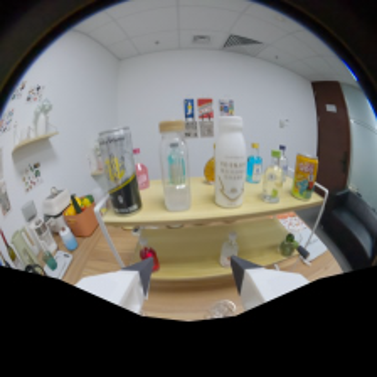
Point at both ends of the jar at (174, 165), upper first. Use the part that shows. (171, 120) and (178, 210)
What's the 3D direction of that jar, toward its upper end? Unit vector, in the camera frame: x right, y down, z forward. x=-0.05, y=-0.94, z=-0.34
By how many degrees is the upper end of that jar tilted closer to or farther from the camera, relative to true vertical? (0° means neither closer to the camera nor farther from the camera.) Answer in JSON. {"direction": "farther", "degrees": 3}
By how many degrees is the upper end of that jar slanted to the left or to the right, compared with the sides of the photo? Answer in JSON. {"direction": "left", "degrees": 5}
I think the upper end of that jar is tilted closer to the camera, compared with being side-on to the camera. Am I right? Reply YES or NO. YES
